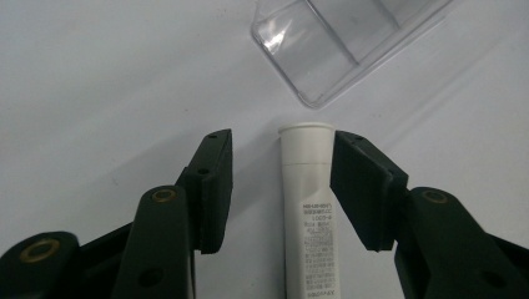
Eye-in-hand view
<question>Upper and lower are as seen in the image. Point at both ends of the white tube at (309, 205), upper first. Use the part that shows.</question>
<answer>(304, 122) and (315, 298)</answer>
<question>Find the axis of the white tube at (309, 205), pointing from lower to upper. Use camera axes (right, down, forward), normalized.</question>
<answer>x=-0.04, y=-0.99, z=0.14</answer>
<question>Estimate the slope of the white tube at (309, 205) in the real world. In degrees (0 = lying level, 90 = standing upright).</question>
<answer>2°.</answer>
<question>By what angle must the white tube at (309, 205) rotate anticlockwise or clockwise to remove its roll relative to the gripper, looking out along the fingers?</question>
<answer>Turn it 3° clockwise.</answer>
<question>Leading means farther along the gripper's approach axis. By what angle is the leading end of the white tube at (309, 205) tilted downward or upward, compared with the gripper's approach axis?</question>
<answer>64° upward.</answer>
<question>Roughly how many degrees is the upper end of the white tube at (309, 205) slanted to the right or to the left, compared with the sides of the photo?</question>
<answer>4° to the left.</answer>
